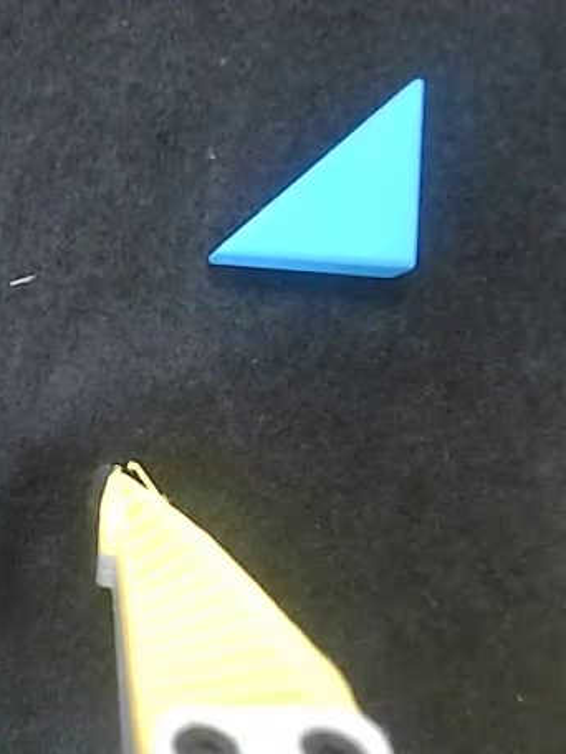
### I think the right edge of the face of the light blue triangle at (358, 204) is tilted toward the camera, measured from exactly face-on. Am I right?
No

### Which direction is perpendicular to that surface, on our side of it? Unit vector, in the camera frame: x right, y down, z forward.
(0.34, 0.01, -0.94)

